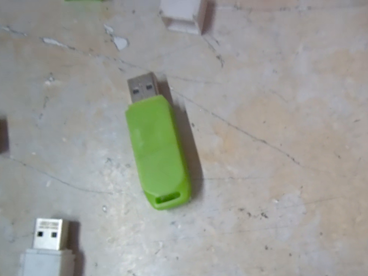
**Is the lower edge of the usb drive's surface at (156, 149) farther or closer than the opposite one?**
Closer.

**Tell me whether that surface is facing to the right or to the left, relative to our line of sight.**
To the left.

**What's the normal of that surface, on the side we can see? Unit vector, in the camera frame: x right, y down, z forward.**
(-0.31, -0.37, -0.88)

